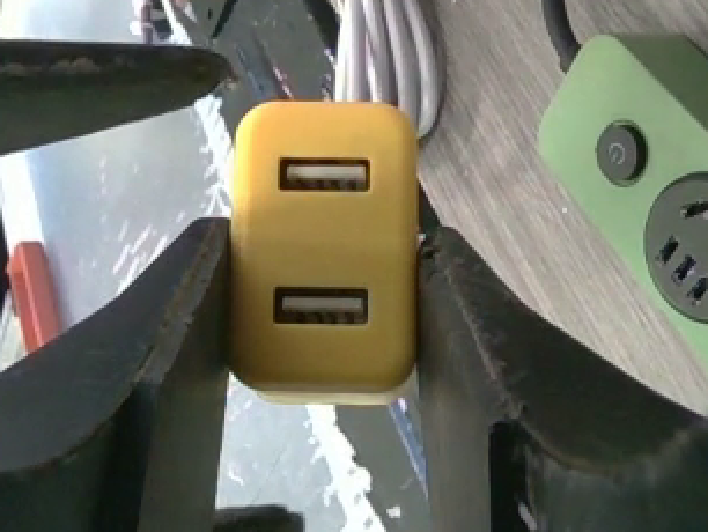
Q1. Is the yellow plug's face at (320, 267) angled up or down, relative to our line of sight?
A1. Up.

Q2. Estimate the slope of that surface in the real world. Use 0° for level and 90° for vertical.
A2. 60°.

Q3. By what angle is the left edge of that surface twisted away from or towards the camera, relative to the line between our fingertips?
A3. 0°.

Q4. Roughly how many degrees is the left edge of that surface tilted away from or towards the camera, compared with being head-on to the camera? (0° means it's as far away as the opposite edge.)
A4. 1° away from the camera.

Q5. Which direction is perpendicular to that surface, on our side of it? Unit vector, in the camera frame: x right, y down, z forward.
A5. x=0.01, y=-0.16, z=-0.99

